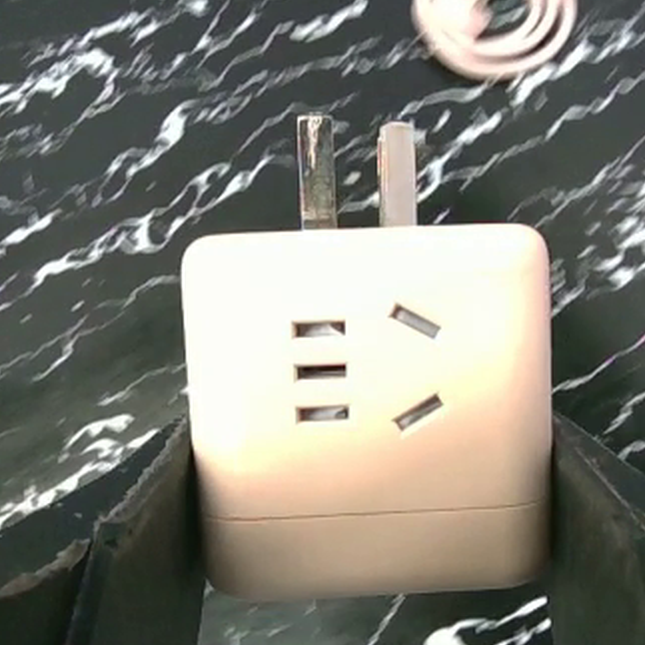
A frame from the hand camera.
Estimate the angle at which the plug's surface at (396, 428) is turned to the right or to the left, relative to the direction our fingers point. 3 degrees right
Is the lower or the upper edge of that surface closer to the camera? Upper
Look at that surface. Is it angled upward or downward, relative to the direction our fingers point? Up
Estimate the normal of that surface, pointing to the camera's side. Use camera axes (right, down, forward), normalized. [-0.05, 0.11, -0.99]
